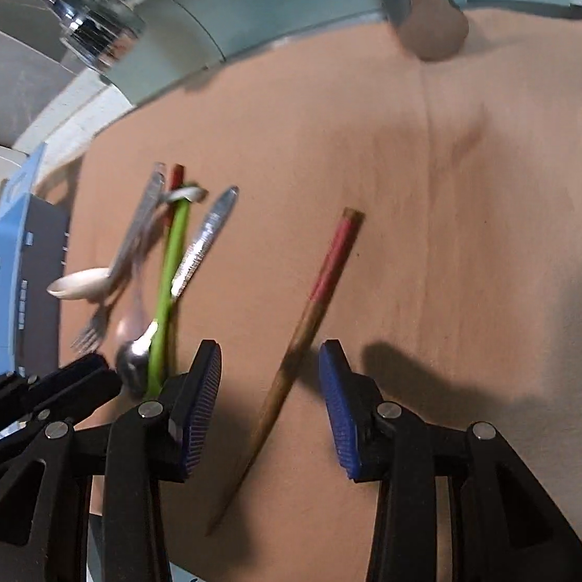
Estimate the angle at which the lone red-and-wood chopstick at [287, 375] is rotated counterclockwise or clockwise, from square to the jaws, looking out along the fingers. CW by 21 degrees.
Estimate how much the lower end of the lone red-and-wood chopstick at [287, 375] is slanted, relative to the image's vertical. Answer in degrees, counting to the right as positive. -24
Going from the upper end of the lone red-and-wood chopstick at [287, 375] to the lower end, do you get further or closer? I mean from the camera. Further.
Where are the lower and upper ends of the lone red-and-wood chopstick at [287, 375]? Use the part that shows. [210, 533] and [353, 208]
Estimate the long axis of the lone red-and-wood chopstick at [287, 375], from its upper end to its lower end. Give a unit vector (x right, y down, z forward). (-0.36, 0.93, 0.08)
